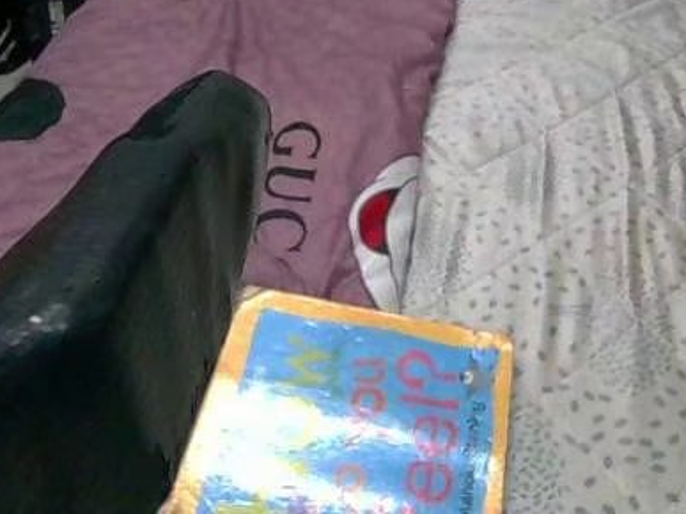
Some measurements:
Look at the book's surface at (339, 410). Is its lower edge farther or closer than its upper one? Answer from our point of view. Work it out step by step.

Normal (right, down, forward): x=0.01, y=-0.47, z=-0.88
Result: Closer

